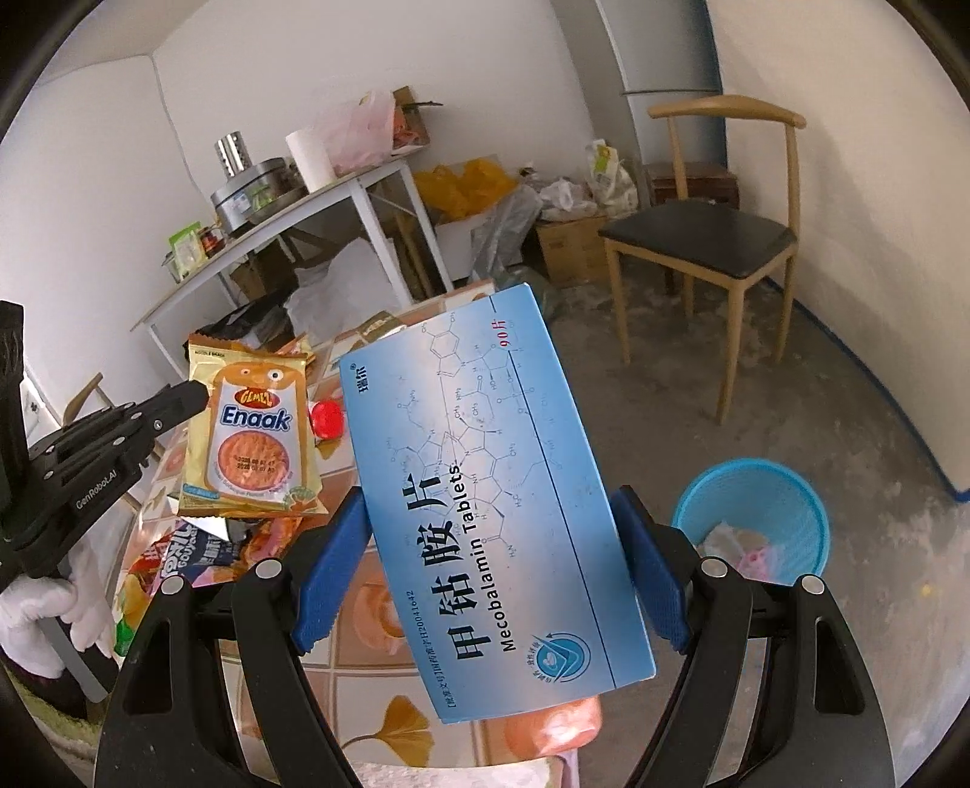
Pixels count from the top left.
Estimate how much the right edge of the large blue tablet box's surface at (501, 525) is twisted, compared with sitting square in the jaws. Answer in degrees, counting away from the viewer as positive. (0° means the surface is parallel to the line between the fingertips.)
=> -11
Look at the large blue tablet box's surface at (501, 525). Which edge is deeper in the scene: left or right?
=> left
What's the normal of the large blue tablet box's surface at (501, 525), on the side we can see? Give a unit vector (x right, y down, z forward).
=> x=-0.21, y=-0.28, z=-0.94
